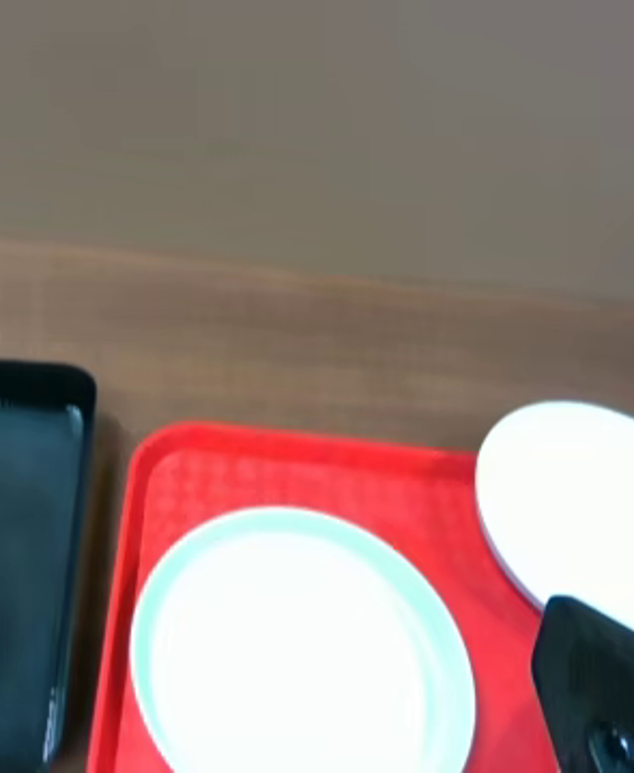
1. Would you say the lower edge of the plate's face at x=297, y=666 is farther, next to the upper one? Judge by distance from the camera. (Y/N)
N
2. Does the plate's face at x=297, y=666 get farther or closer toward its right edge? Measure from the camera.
Farther
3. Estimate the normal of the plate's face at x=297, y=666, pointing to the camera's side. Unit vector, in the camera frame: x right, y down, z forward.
(0.23, -0.69, -0.68)
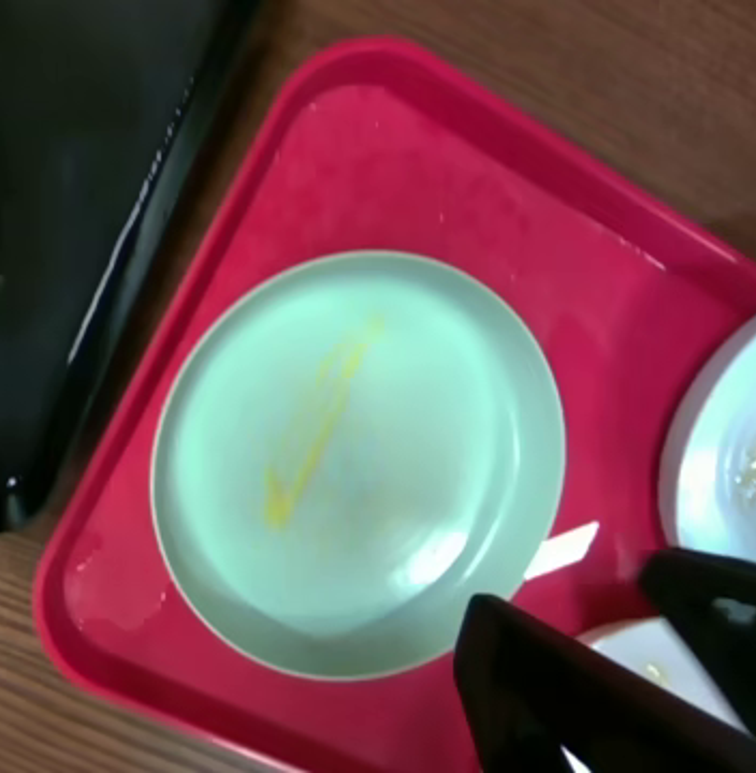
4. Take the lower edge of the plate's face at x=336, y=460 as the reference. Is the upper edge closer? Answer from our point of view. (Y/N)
Y
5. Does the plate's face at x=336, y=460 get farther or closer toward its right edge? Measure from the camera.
Farther
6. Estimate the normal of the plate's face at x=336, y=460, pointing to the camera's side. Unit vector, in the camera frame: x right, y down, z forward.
(0.46, 0.13, -0.88)
